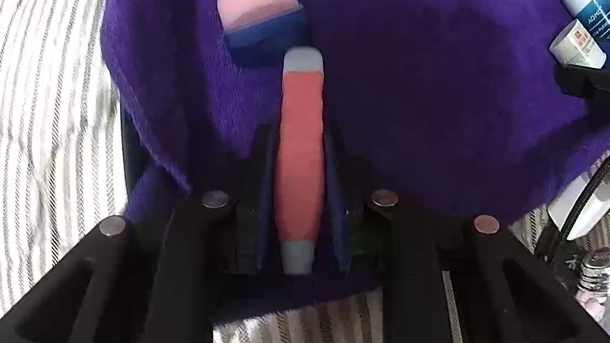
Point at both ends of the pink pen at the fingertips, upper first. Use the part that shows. 301,47 and 298,275
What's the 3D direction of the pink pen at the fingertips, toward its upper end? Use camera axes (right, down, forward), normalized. x=0.00, y=-0.93, z=0.36
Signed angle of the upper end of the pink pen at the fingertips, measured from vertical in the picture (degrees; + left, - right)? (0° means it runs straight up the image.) -1
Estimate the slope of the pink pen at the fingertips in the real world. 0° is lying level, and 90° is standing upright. 13 deg
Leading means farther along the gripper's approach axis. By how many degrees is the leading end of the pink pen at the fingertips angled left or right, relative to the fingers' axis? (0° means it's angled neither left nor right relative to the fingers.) Right by 2 deg
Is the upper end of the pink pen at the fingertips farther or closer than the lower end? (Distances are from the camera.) Farther
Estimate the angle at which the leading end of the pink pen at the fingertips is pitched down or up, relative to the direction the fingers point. Up by 33 deg
